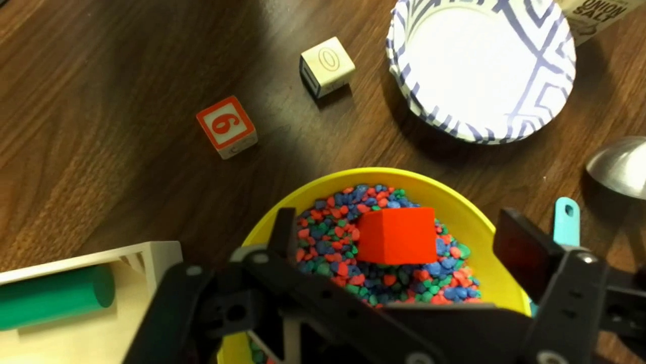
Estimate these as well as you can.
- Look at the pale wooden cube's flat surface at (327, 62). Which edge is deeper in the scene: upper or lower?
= upper
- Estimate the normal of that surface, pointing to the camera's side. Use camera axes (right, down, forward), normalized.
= [0.09, -0.15, -0.98]
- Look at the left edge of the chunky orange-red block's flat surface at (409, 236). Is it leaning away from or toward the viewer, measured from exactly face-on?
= toward
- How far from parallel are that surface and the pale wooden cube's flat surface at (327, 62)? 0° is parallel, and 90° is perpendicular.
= 5 deg
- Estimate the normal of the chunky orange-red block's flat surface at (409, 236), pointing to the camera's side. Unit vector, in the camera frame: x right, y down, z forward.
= [0.19, -0.14, -0.97]
